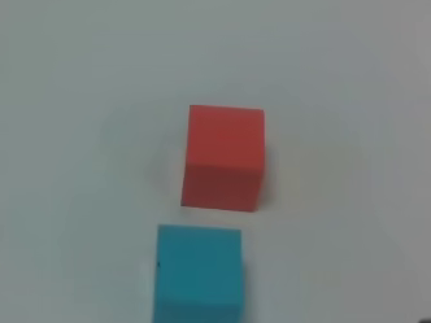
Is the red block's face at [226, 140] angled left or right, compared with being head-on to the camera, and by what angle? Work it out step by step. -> Normal (right, down, forward): (0.09, -0.60, -0.79)
Result: Right by 8 degrees.
